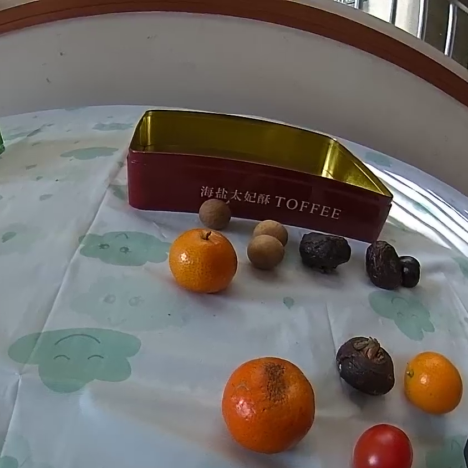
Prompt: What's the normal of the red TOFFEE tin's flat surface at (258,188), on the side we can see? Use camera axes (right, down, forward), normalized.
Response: [0.10, 0.51, -0.85]

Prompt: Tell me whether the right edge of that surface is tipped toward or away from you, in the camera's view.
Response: Away.

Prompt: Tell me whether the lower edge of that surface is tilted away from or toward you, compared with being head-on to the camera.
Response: Away.

